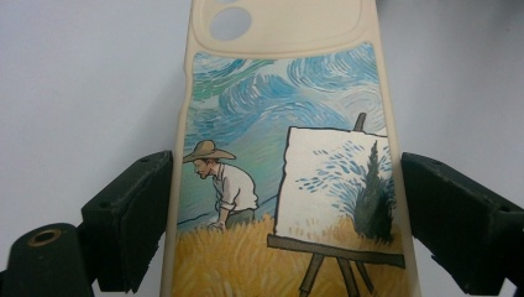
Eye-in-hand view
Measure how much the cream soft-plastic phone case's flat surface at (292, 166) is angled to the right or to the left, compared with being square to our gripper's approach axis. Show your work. Normal (right, down, forward): (-0.02, -0.32, -0.95)
Fingers: (0.00, -0.30, 0.95)
Result: 1 degree left.
